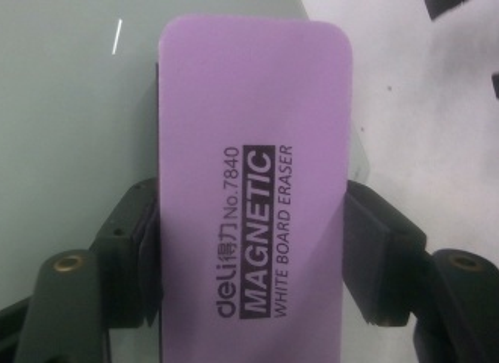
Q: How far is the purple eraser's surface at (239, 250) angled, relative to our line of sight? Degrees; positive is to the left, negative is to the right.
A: -12
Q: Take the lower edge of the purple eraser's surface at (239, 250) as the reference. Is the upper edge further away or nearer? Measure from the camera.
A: nearer
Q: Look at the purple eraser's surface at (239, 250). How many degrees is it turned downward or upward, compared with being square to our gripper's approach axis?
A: up by 13 deg
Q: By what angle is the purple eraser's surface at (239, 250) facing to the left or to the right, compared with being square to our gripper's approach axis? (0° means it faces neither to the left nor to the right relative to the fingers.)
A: right by 8 deg
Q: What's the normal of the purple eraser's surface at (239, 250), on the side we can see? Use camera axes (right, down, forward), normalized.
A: [0.23, 0.08, -0.97]
